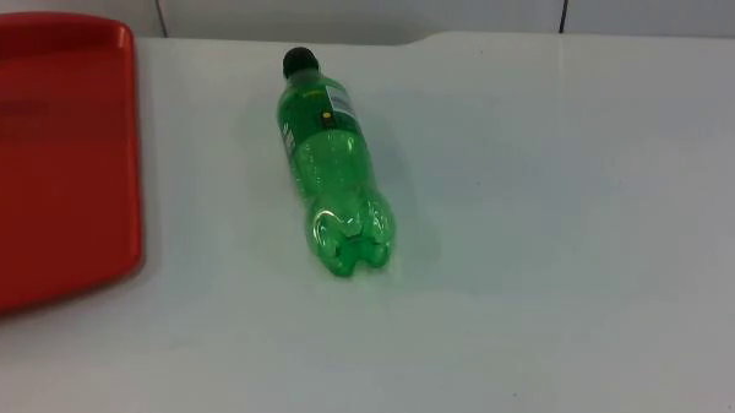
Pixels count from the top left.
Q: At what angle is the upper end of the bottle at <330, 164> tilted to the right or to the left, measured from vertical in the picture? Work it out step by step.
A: Ends: upper <296, 47>; lower <361, 272>
Result: to the left by 16°
